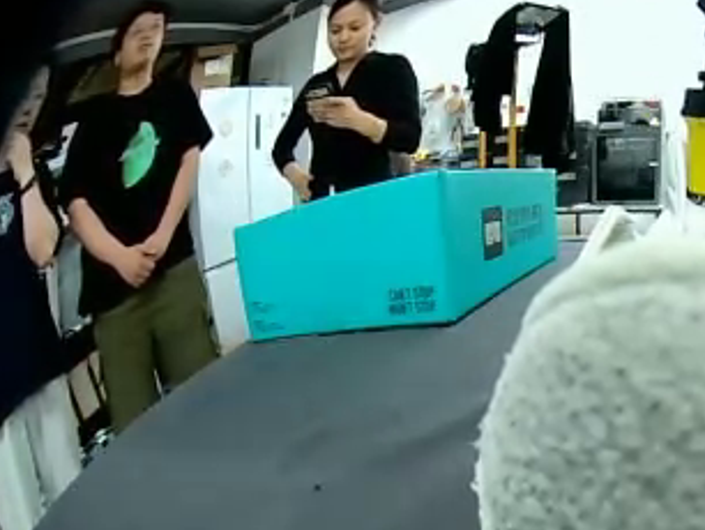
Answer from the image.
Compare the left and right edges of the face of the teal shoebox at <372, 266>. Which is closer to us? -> the right edge
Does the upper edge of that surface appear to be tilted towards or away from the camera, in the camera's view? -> towards the camera
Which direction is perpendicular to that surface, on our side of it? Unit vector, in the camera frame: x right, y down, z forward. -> (-0.62, 0.20, -0.76)
